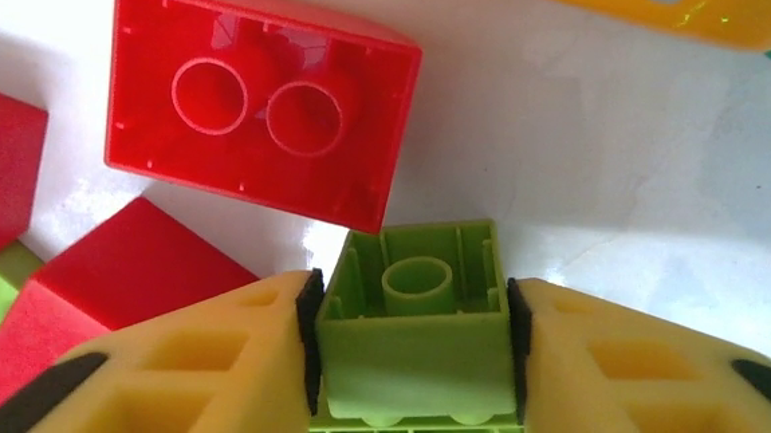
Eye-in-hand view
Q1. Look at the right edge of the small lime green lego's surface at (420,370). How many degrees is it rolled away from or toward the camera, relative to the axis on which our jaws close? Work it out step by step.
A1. Normal (right, down, forward): x=-0.15, y=0.37, z=-0.92
Line between the fingertips: x=1.00, y=0.01, z=-0.05
Result: toward the camera by 6 deg

